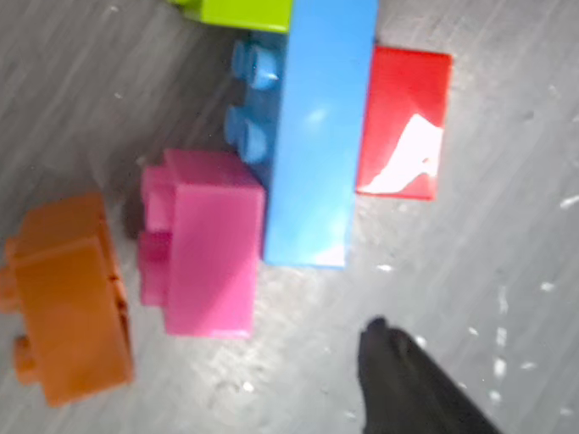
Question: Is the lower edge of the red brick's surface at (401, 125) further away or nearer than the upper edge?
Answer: Further away.

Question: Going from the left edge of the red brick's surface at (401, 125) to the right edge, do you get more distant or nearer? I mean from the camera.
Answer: More distant.

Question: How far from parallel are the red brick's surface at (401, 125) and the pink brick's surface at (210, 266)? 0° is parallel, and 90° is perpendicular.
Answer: 5 degrees.

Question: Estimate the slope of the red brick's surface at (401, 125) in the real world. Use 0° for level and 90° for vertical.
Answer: 3 degrees.

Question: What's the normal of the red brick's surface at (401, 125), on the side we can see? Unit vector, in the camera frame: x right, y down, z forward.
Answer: [0.38, 0.31, -0.87]

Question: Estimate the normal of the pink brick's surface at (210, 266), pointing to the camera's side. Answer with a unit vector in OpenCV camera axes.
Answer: [0.30, 0.31, -0.90]

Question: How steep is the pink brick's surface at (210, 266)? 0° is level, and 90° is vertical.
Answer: 2 degrees.

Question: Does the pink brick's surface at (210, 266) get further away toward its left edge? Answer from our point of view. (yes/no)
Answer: No.

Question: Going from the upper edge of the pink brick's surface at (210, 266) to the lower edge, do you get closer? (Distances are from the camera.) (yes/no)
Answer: No.

